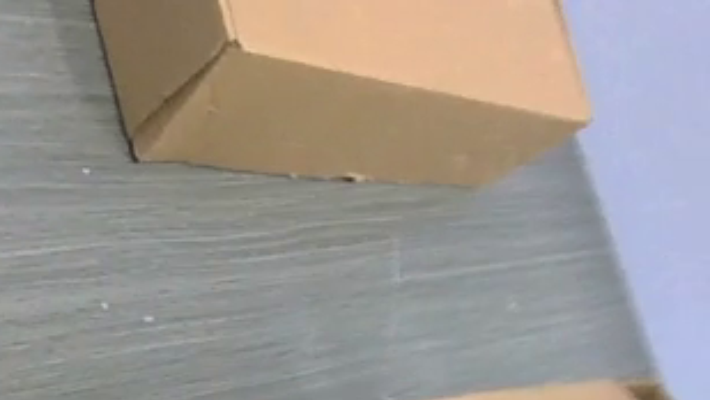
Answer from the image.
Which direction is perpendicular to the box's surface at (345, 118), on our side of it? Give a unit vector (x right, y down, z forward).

(0.37, 0.85, -0.37)

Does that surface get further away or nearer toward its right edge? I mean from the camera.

further away

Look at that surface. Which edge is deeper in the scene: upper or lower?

lower

